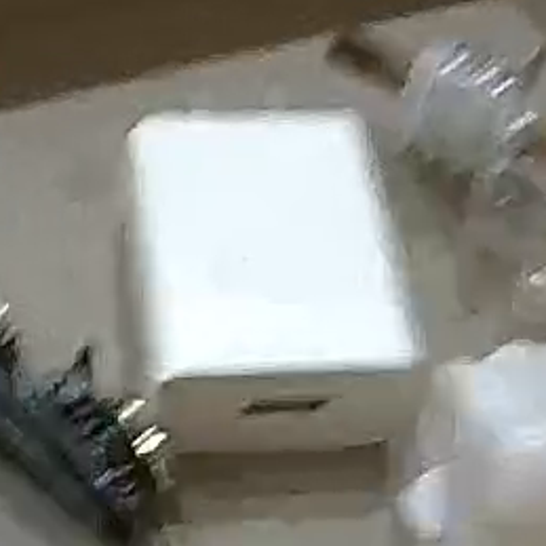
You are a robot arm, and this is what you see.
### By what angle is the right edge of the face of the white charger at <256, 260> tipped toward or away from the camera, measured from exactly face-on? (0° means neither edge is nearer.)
10° away from the camera.

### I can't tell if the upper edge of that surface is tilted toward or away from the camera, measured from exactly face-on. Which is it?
Away from the camera.

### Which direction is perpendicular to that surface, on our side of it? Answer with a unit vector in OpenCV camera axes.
[0.14, -0.60, -0.79]

